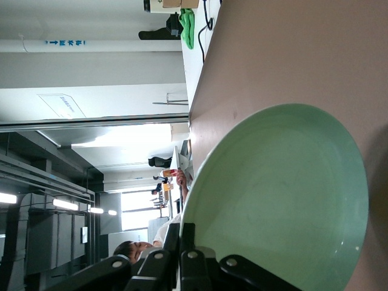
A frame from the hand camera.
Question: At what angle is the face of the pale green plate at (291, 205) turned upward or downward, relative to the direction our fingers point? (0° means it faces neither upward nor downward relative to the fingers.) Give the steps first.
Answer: Normal (right, down, forward): (0.11, 0.09, -0.99)
Fingers: (0.01, -0.08, 1.00)
Result: down by 1°

